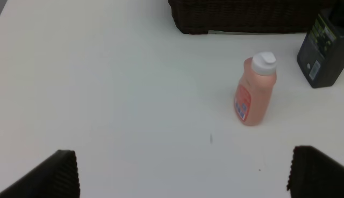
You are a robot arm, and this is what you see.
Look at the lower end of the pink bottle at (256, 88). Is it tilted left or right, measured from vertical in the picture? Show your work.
Ends: lower (246, 125); upper (266, 51)
Result: left

